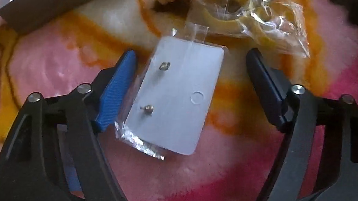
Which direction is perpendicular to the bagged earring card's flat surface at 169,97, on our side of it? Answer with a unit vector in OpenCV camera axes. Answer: (-0.08, -0.13, -0.99)
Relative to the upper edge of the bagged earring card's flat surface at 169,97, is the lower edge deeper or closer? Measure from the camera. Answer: Closer.
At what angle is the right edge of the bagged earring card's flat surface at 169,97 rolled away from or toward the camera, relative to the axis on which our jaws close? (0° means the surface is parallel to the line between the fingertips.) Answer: Toward by 2°.
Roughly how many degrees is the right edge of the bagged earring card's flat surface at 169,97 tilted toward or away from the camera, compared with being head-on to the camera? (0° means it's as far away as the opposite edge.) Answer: Toward by 7°.
